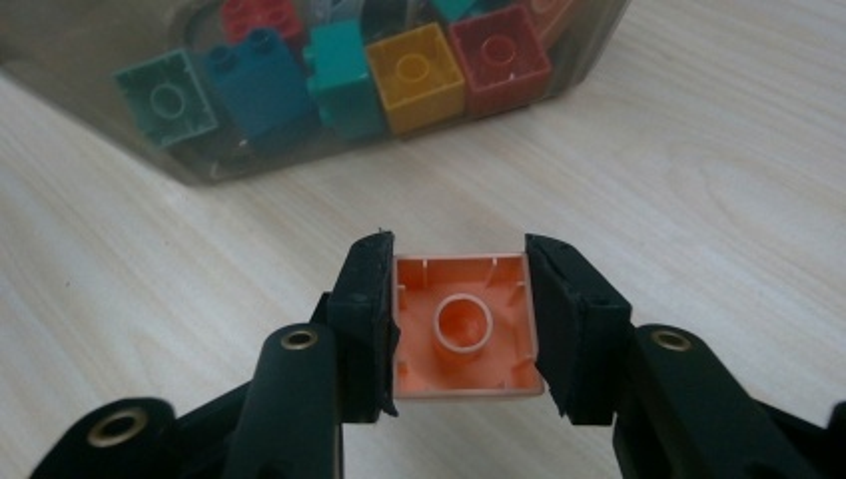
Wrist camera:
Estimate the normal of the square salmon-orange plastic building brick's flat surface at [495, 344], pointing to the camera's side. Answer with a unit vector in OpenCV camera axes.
x=0.05, y=-0.39, z=-0.92
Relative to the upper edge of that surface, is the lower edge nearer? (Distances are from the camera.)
yes
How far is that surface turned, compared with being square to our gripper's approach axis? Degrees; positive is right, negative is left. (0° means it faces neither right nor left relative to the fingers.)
3
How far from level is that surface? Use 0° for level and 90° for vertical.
7 deg
